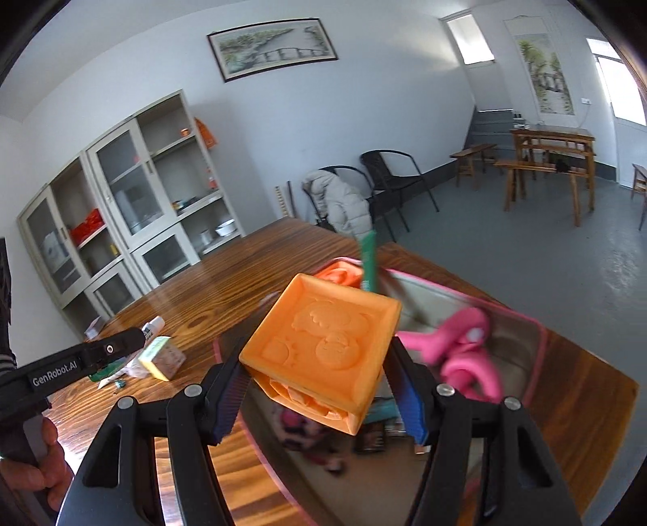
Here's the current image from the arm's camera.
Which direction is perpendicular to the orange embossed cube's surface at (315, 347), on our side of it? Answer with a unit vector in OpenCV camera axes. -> (-0.08, -0.71, -0.69)
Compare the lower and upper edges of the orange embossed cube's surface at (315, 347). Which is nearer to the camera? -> lower
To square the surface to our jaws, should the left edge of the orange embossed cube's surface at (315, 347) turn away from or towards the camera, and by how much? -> turn it 6° towards the camera
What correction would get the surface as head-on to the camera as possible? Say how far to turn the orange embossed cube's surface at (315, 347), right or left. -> turn it 7° right
